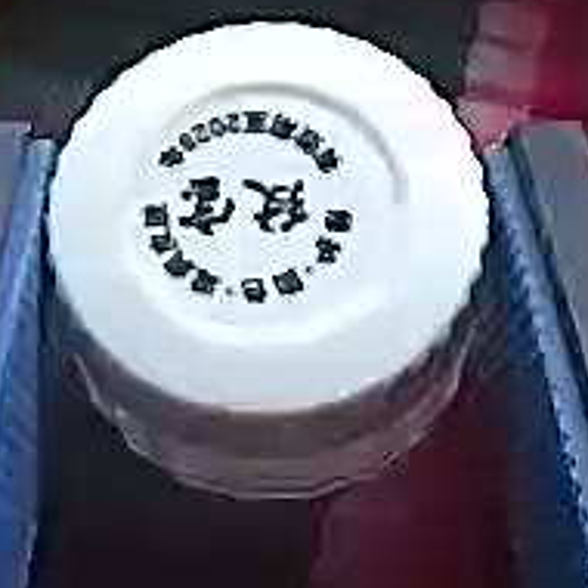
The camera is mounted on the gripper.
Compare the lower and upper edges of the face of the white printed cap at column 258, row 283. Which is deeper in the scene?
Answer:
the upper edge
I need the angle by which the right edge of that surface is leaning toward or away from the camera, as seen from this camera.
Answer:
toward the camera by 4 degrees
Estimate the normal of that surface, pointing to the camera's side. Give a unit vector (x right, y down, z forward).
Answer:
[-0.05, -0.36, -0.93]
